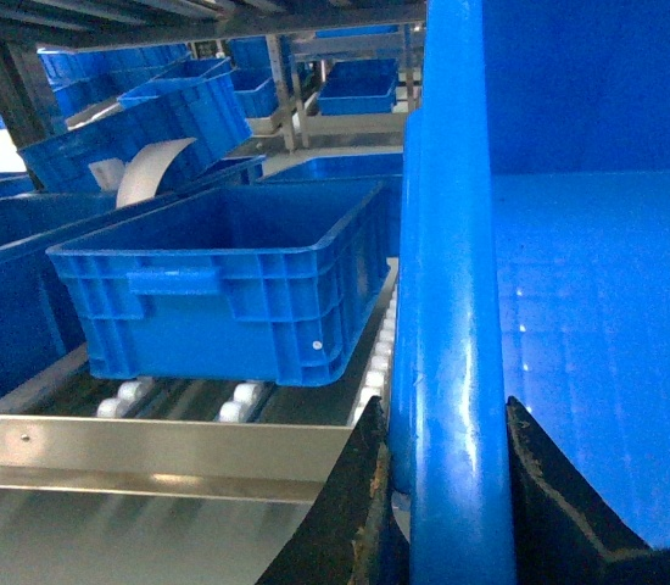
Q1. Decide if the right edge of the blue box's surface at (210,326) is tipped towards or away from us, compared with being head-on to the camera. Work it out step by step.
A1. Normal (right, down, forward): [-0.24, 0.44, -0.87]
Result: towards us

